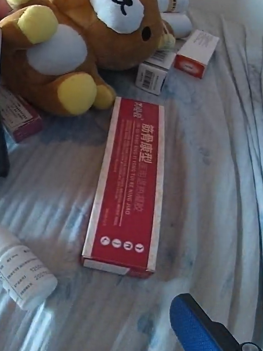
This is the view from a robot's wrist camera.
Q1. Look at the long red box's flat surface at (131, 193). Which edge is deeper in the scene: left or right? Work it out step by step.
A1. Normal (right, down, forward): [0.19, -0.55, -0.81]
Result: the right edge

